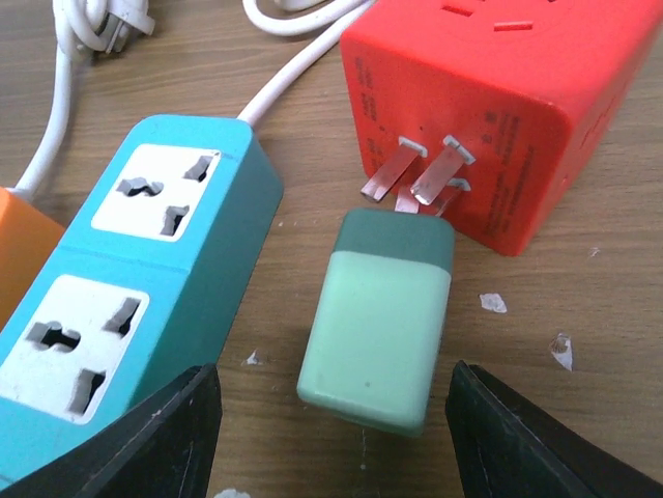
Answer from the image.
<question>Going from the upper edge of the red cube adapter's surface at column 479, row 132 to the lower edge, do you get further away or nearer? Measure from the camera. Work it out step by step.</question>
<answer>Normal (right, down, forward): [-0.64, 0.71, -0.28]
Result: further away</answer>
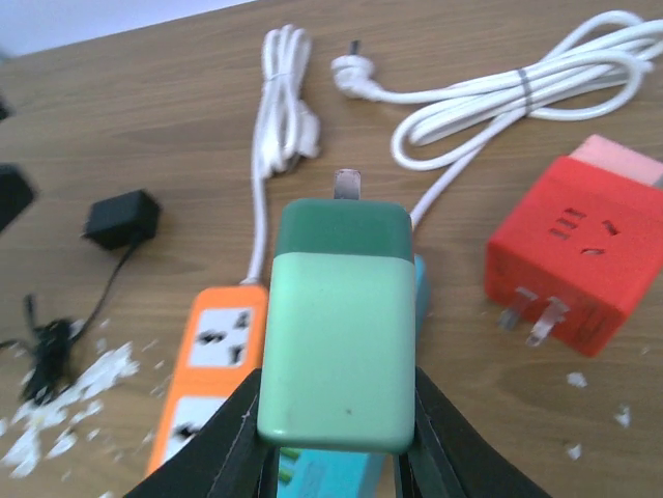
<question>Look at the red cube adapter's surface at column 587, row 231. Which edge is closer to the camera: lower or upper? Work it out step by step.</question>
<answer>Normal (right, down, forward): [-0.28, -0.51, -0.81]
Result: the lower edge</answer>
